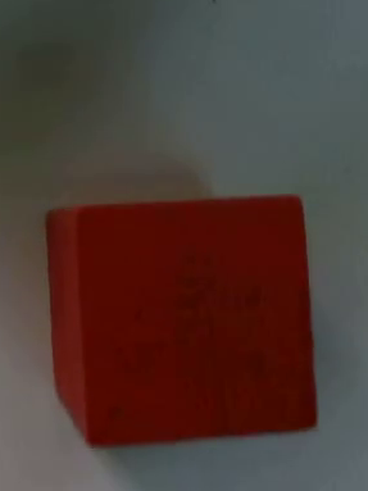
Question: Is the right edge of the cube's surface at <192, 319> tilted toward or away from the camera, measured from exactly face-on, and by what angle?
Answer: 17 degrees away

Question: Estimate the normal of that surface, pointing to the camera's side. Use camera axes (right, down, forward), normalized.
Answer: [0.27, -0.03, -0.96]

